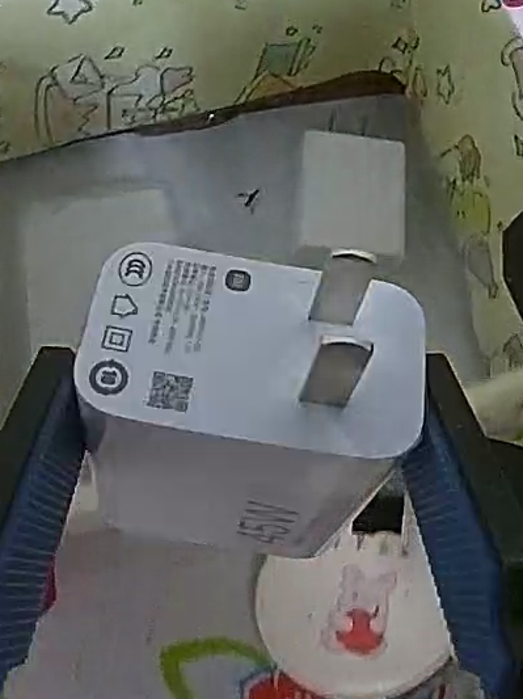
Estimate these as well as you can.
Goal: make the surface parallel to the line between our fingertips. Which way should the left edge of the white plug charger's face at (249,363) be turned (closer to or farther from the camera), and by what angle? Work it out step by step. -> Normal (right, down, forward): [0.07, -0.45, -0.89]
Line between the fingertips: [1.00, 0.00, 0.05]
Result: Turn it farther from the camera by 1 degree
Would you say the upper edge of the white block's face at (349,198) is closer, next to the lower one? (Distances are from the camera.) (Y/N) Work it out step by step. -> Normal (right, down, forward): [0.12, -0.20, -0.97]
Result: N
